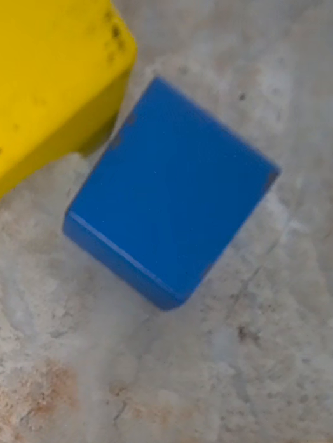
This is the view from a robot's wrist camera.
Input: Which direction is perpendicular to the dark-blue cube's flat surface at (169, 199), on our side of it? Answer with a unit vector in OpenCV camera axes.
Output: [0.26, -0.24, -0.93]
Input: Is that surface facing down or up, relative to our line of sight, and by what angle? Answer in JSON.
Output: {"direction": "up", "degrees": 17}
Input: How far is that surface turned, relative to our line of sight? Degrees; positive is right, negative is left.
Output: 16
